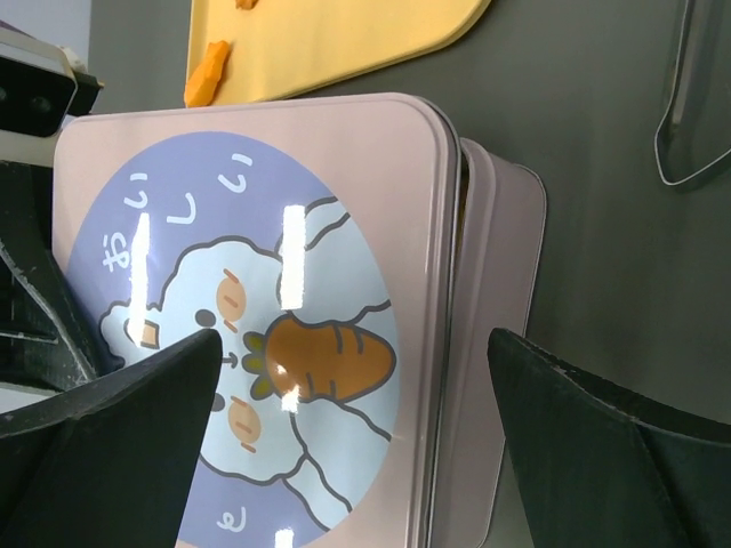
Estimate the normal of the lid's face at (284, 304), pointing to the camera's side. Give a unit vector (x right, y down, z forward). (-0.43, 0.05, -0.90)
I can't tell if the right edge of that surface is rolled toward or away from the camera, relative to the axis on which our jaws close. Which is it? toward the camera
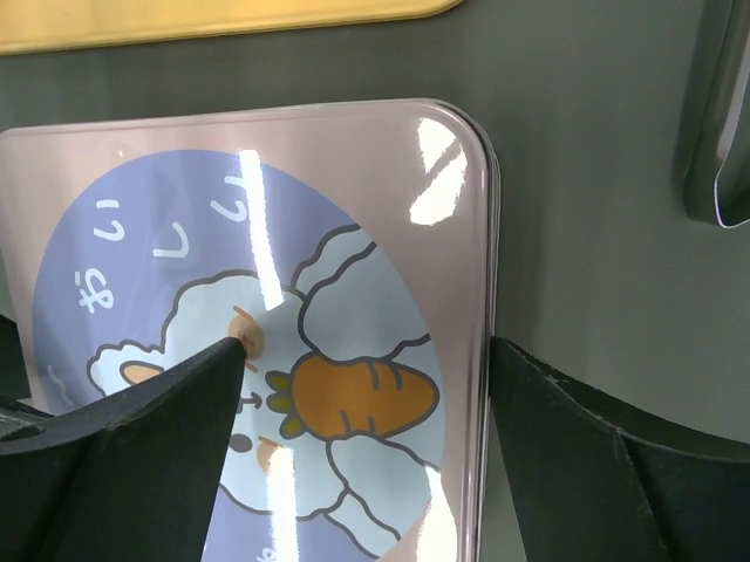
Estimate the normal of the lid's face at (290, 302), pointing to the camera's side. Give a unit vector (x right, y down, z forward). (-0.27, 0.20, -0.94)
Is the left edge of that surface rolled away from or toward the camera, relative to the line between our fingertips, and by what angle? away from the camera by 16°
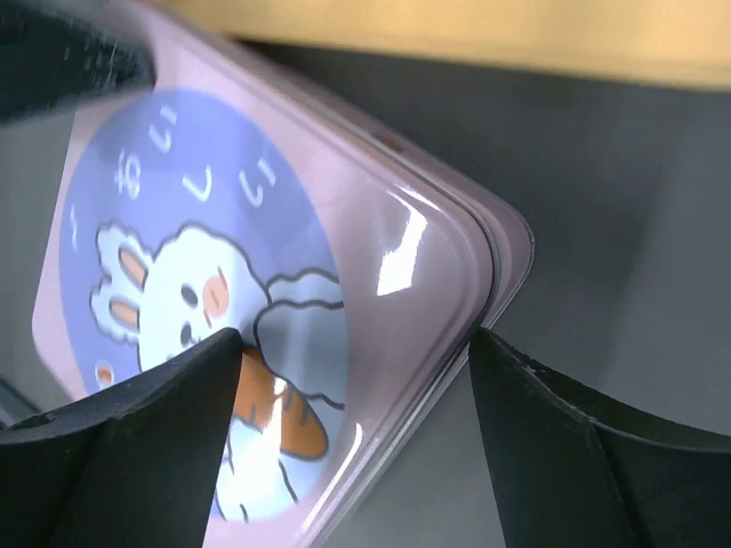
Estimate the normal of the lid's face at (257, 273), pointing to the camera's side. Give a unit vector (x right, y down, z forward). (-0.52, 0.14, -0.85)
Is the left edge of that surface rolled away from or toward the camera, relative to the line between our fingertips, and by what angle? away from the camera by 32°
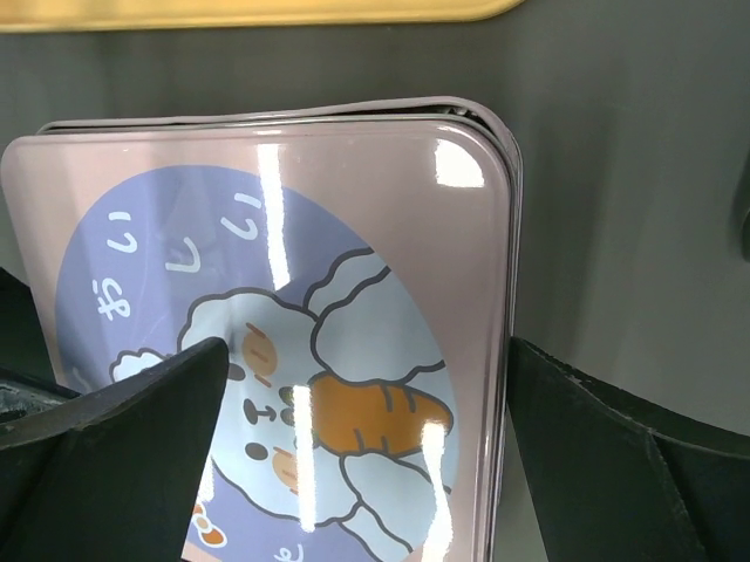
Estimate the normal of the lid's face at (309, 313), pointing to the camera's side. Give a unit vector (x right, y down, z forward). (-0.33, 0.28, -0.90)
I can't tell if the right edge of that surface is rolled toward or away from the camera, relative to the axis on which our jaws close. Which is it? toward the camera
